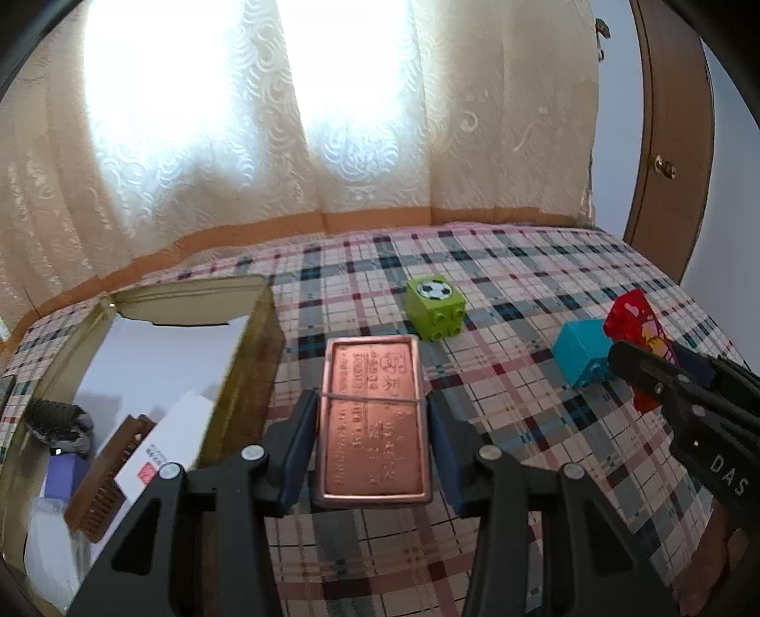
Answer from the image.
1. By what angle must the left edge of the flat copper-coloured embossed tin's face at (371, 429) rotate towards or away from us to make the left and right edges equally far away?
turn it towards us by 1 deg
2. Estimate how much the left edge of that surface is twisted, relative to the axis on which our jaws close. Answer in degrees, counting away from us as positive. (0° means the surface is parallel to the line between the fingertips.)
2
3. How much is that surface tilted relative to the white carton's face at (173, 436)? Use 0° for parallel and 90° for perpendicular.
9 deg
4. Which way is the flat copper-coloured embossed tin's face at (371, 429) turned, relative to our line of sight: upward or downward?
upward
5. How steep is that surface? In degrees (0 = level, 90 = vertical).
9 deg
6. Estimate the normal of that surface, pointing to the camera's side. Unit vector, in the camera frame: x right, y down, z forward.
[0.00, -0.69, -0.72]
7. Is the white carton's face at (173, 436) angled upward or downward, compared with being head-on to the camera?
upward
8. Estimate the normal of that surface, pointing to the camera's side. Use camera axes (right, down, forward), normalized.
[-0.03, -0.80, -0.60]
